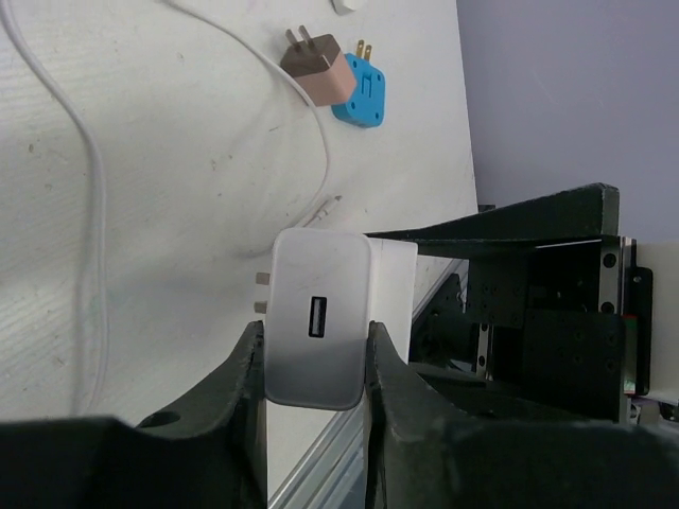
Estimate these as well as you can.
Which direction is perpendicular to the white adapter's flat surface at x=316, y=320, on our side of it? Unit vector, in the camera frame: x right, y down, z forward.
x=0.03, y=-0.11, z=-0.99
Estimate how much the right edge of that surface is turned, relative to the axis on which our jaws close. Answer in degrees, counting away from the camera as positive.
2
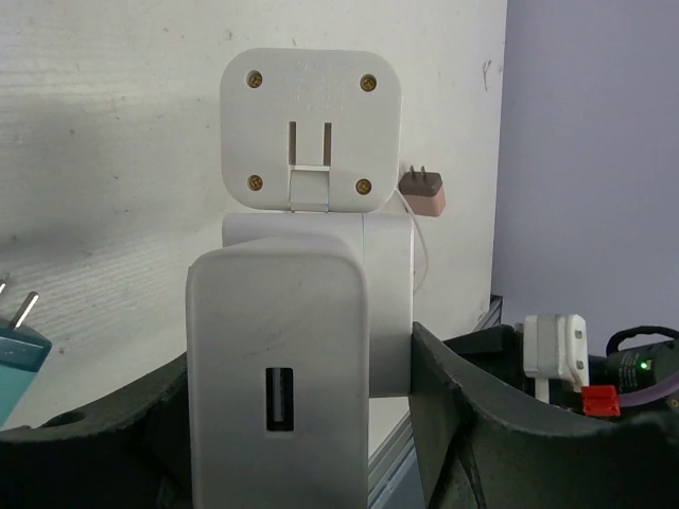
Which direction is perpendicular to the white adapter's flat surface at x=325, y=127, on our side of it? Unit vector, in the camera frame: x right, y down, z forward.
x=-0.04, y=0.08, z=-1.00
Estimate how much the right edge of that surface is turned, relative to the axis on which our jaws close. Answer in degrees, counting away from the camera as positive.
-2
